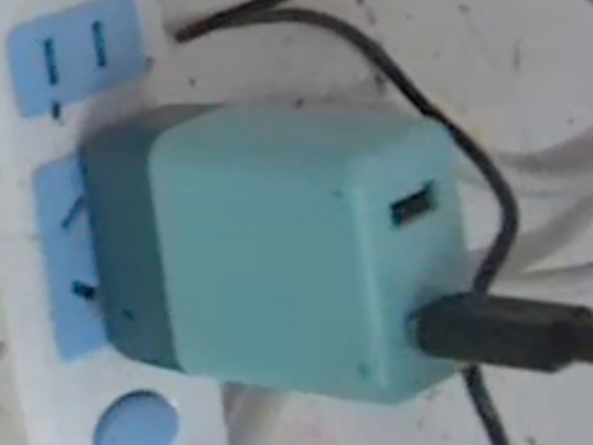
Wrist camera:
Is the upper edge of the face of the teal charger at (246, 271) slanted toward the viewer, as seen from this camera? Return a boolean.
true
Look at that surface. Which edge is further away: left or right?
the left edge
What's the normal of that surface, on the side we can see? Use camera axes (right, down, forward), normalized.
[-0.50, 0.31, -0.81]
